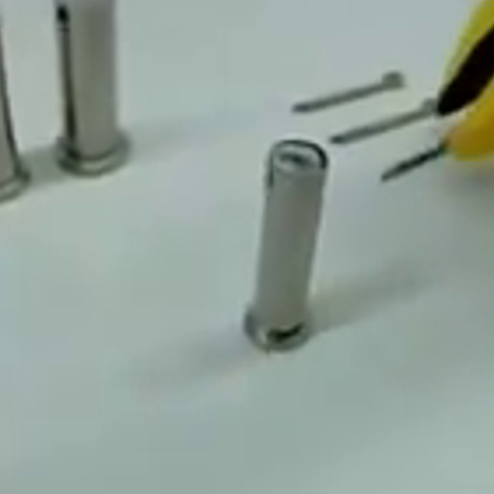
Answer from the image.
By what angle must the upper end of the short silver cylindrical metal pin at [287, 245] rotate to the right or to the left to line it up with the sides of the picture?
turn it left by 8°

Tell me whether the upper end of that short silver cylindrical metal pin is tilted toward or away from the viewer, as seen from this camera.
toward

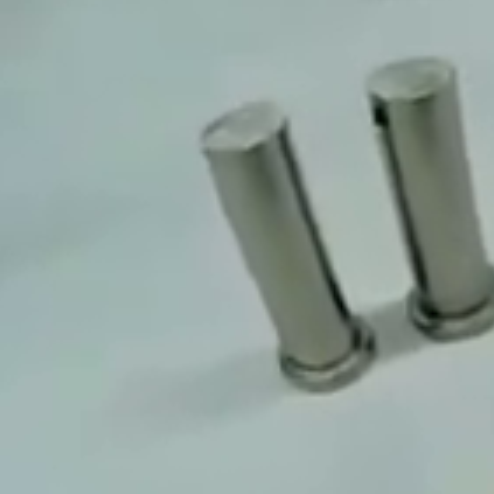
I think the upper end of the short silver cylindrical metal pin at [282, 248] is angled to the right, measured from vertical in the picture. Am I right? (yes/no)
no

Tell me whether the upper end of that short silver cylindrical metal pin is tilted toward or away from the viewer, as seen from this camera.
toward

